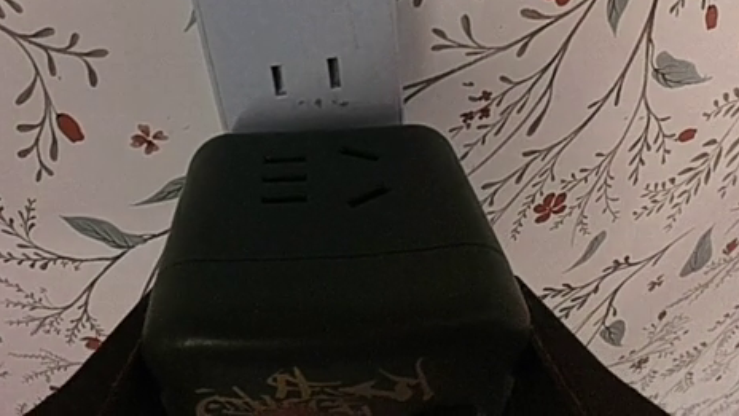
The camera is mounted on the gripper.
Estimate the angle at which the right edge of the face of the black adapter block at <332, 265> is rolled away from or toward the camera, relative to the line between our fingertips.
2 degrees toward
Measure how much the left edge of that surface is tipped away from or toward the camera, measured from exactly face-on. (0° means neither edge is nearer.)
4 degrees away
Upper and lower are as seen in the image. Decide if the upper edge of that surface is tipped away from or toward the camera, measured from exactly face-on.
away
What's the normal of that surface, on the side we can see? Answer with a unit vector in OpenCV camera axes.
(-0.02, -0.76, -0.64)
